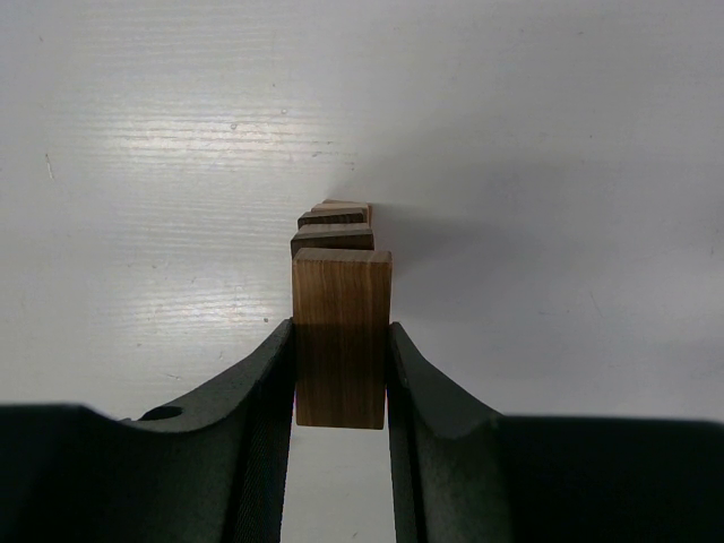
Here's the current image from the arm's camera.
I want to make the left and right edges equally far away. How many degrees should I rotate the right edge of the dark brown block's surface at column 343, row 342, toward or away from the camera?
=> Turn it away from the camera by 5°.
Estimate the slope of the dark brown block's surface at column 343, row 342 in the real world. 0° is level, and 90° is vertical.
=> 2°.
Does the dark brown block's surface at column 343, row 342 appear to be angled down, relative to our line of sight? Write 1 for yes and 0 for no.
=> 1
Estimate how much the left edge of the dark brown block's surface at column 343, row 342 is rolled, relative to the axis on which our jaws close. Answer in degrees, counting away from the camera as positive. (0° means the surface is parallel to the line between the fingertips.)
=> 2
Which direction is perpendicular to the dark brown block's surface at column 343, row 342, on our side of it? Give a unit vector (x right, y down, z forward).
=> (-0.04, 0.25, -0.97)
